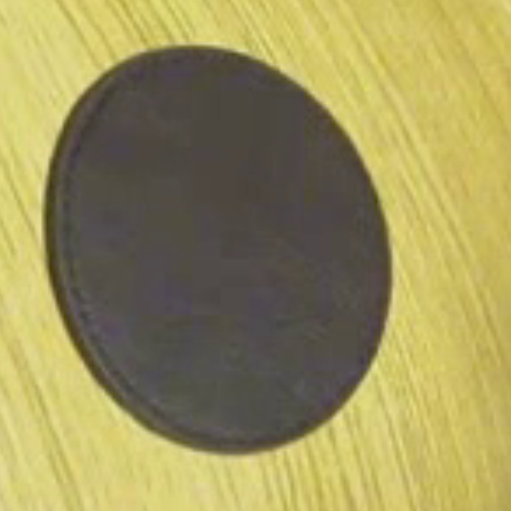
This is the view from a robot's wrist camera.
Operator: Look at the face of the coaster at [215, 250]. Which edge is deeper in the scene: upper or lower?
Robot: upper
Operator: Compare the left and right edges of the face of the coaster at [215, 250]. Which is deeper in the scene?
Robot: right
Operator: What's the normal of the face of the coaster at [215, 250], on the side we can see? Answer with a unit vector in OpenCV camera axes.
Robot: (0.65, -0.19, -0.73)
